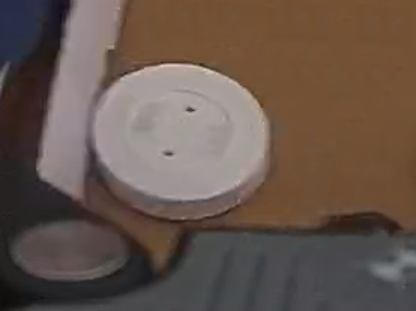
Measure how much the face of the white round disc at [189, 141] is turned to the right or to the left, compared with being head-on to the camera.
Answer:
right by 2°
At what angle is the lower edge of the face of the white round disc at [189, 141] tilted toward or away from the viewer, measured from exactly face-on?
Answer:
toward by 35°
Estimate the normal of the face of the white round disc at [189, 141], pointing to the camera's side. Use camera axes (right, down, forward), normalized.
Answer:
x=0.03, y=-0.56, z=-0.83
